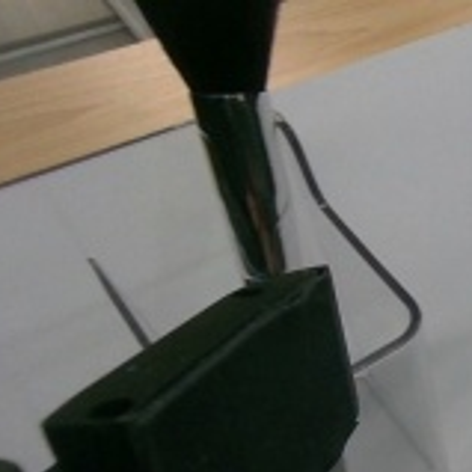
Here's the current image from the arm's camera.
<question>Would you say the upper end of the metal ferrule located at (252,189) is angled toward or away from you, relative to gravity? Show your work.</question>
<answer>Ends: upper (230,92); lower (273,278)
Axis, lower to upper (right, down, forward): x=-0.17, y=-0.92, z=-0.36
Up: x=-0.30, y=-0.68, z=-0.67
Result: away</answer>
